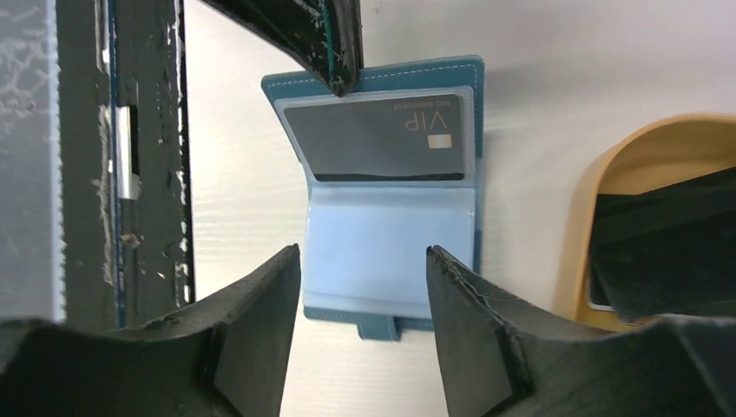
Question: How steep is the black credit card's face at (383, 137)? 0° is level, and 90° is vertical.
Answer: 53°.

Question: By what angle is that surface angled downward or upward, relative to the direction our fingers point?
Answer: 2° downward.

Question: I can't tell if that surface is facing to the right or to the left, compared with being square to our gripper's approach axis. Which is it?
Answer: To the left.

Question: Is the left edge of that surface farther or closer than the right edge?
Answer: Farther.

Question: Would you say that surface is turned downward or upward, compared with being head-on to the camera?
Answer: Downward.

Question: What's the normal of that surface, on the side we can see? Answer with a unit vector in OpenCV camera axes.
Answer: (-0.20, 0.78, -0.59)

